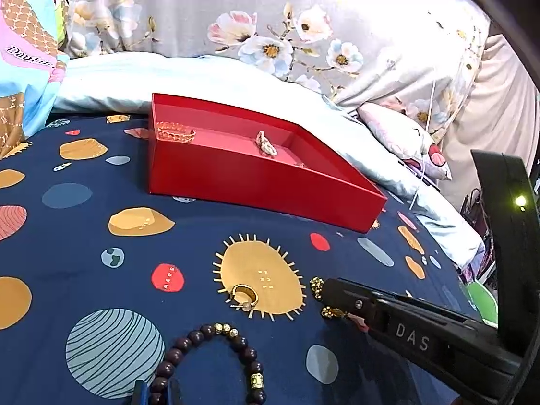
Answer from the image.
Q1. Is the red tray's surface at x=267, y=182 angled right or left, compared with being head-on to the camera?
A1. right

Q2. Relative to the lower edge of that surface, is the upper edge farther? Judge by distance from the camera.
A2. no

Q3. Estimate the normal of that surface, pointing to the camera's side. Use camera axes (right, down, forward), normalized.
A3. x=0.29, y=0.56, z=-0.78

